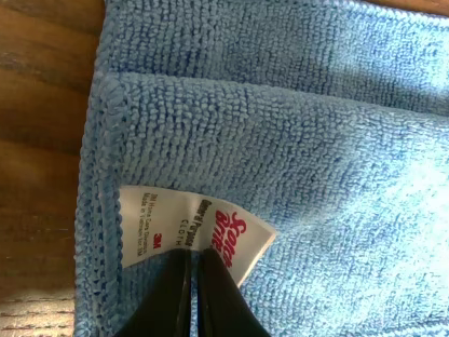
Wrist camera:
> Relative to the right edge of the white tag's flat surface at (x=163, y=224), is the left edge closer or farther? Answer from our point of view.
closer
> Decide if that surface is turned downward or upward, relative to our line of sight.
down
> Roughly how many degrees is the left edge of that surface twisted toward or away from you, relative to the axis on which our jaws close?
toward by 17 degrees
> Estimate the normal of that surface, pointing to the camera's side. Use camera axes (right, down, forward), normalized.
x=0.37, y=0.34, z=-0.86
